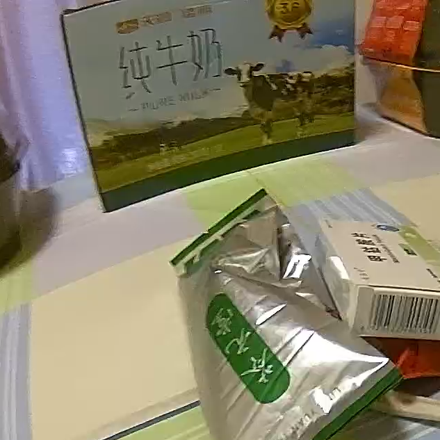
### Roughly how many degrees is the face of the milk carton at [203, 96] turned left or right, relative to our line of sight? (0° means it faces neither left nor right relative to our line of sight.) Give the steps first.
Normal (right, down, forward): x=0.34, y=0.34, z=-0.88
Result: Right by 18°.

